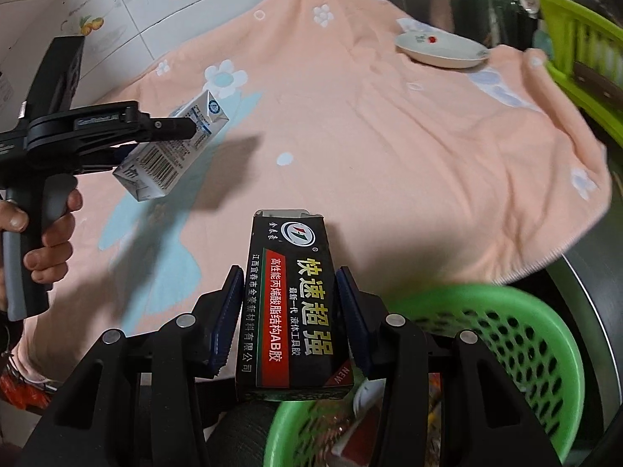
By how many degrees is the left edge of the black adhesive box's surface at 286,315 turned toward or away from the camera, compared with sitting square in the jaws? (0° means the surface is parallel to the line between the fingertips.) Toward by 6 degrees.
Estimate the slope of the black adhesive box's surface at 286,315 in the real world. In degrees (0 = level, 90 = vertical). 28 degrees.
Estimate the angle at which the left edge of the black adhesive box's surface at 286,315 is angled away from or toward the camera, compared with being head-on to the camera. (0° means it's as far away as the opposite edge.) Toward by 7 degrees.
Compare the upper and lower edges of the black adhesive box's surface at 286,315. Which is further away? Upper.
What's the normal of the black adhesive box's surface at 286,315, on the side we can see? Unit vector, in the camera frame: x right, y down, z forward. (0.16, -0.76, -0.63)
